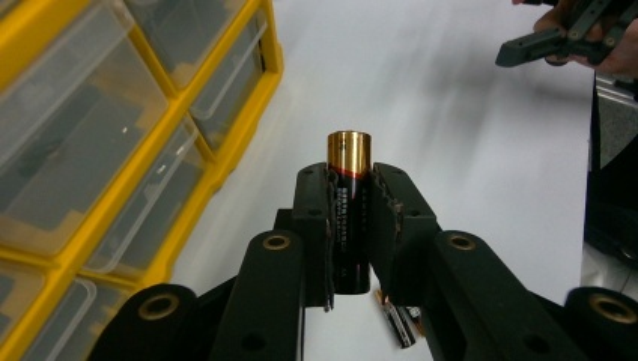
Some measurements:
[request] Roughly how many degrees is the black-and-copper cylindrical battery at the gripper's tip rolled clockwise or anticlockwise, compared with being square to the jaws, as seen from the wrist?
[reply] 0°
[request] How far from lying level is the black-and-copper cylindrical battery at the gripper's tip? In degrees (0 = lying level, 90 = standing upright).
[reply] 30°
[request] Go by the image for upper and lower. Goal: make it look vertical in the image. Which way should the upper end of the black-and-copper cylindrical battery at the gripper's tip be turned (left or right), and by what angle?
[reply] 0°
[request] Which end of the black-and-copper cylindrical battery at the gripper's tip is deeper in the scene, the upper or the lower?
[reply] lower
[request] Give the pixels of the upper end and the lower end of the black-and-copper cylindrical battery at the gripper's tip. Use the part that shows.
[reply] column 351, row 131 and column 350, row 293
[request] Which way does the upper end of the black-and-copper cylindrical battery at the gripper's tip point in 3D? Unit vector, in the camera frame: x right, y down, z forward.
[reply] [-0.01, -0.99, -0.10]
